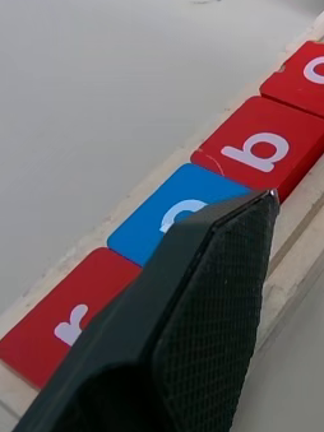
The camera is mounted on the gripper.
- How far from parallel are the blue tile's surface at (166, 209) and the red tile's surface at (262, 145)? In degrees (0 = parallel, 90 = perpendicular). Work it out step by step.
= Normal (right, down, forward): (-0.37, -0.57, -0.73)
Other normal: (-0.31, -0.60, -0.73)
Result: 4 deg
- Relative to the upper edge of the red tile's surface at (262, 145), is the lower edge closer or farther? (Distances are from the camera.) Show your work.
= Normal (right, down, forward): (-0.31, -0.60, -0.73)
Result: closer
